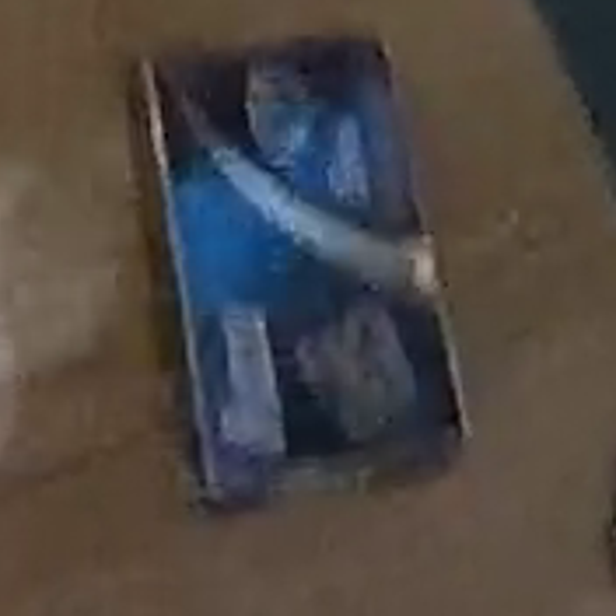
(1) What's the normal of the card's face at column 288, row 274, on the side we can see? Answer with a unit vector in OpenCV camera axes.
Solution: [0.35, -0.26, -0.90]
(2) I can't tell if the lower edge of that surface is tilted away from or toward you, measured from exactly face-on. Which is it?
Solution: Toward.
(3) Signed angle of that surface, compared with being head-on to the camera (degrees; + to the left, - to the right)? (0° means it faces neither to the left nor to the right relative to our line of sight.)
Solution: -21
